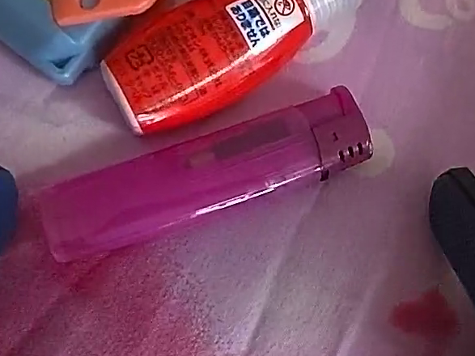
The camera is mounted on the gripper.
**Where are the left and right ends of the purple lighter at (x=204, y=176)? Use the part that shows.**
(x=43, y=226) and (x=363, y=115)

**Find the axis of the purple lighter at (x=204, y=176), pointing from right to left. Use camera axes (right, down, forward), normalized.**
(-0.94, 0.34, -0.09)

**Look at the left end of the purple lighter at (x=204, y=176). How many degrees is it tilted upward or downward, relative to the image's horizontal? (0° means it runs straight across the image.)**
19 degrees downward

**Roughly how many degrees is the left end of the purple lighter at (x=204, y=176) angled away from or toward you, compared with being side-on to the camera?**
2 degrees toward me

